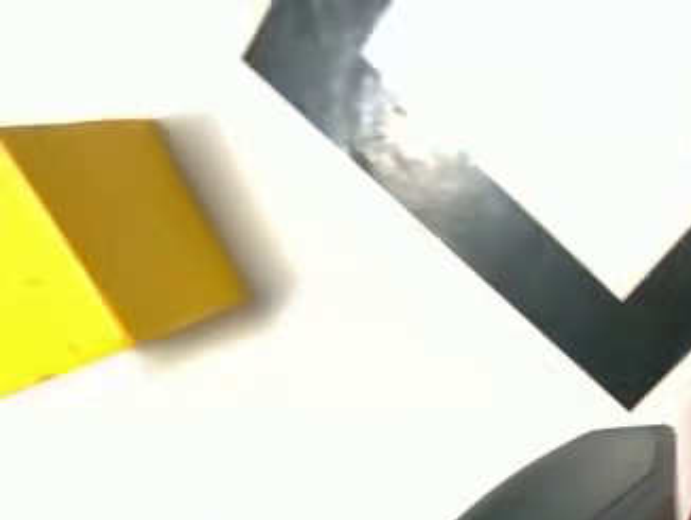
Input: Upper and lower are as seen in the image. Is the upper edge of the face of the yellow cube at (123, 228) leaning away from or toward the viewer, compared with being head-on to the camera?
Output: away
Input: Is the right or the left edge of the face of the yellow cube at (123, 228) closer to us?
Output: left
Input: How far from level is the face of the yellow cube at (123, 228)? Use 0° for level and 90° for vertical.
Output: 89°
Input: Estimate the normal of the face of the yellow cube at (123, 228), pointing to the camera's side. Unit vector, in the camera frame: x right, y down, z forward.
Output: (0.78, -0.34, -0.52)
